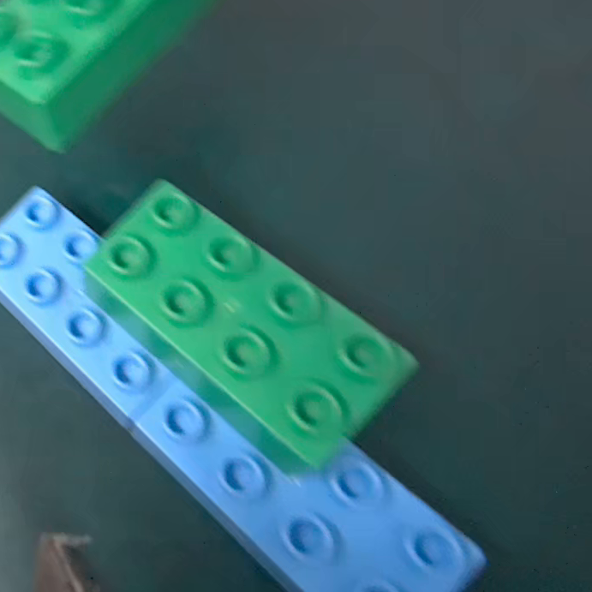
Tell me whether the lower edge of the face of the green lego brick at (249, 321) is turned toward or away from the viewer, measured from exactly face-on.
toward
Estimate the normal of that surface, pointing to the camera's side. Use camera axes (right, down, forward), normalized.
[0.29, -0.37, -0.88]
